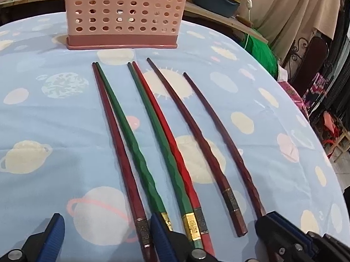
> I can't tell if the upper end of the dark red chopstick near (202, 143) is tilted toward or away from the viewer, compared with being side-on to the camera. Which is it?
away from the viewer
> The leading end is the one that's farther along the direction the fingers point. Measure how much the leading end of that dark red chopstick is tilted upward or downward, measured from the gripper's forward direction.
upward by 43 degrees
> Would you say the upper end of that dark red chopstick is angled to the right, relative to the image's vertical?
no
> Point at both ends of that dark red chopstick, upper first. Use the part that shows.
(147, 58) and (243, 235)
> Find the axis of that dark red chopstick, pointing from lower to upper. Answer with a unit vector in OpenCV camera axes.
(-0.39, -0.75, 0.54)
